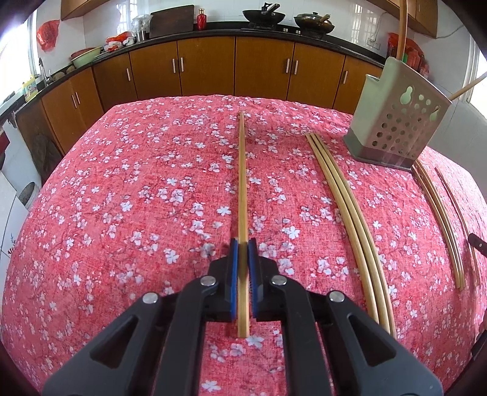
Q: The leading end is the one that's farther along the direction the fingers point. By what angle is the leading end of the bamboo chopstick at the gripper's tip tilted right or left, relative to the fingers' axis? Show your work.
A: Ends: upper <242, 111>; lower <243, 337>
Axis, lower to upper (right, down, forward): x=-0.01, y=-0.78, z=0.63
Fingers: x=-0.01, y=-0.26, z=0.97
Result: 0 degrees
